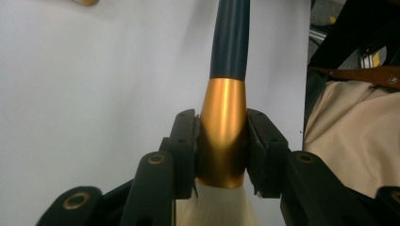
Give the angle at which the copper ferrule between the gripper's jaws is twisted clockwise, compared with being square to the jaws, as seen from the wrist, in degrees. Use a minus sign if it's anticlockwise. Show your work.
Ends: upper 227,78; lower 219,187
Axis, lower to upper (right, down, forward): (0.06, -0.99, -0.09)
Fingers: (0.00, -0.30, 0.95)
Result: 3

